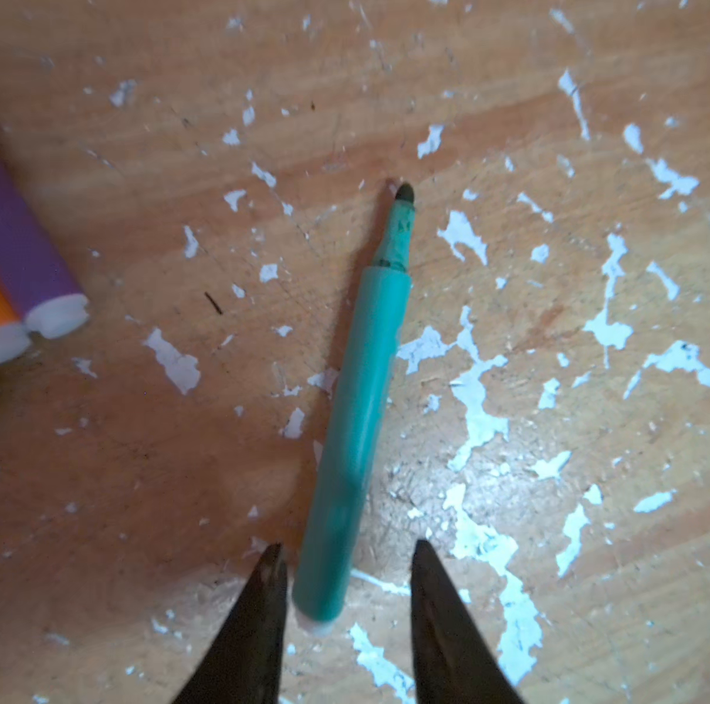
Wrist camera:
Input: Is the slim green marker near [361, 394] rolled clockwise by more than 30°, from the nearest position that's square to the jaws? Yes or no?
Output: No.
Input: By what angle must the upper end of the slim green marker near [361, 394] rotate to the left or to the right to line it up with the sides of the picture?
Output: Turn it 12° left.
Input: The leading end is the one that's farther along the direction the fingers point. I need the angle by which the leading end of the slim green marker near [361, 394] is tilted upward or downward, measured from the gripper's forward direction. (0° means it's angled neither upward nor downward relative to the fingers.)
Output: 60° up.
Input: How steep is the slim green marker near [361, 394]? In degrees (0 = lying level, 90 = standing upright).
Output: 2°.
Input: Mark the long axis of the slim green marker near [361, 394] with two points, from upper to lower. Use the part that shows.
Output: [406, 183] and [311, 631]
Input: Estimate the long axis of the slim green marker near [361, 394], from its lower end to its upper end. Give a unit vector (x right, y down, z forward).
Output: [0.22, -0.97, 0.04]
